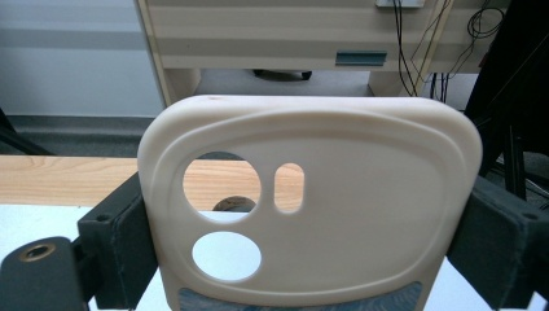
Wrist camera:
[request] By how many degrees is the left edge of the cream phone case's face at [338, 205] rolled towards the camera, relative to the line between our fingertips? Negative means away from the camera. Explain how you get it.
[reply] Normal (right, down, forward): [0.02, 0.38, -0.92]
Line between the fingertips: [1.00, 0.01, 0.01]
Result: 1
